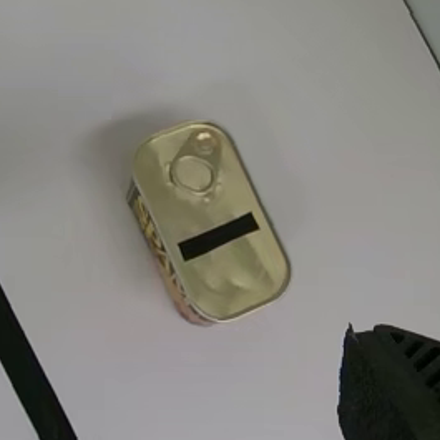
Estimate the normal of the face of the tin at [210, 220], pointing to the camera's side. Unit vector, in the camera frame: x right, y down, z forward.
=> (0.22, -0.24, -0.95)
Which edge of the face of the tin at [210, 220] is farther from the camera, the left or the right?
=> Right
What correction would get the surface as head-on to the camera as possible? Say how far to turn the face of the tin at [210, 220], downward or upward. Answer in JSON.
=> {"turn": "down", "degrees": 14}
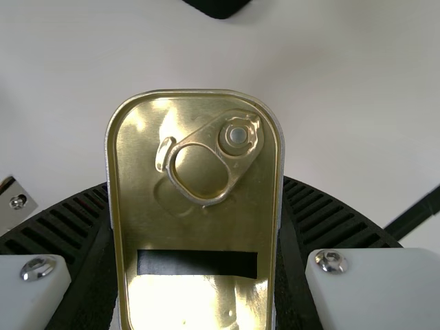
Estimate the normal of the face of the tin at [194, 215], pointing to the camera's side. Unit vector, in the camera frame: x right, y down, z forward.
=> (-0.01, 0.14, -0.99)
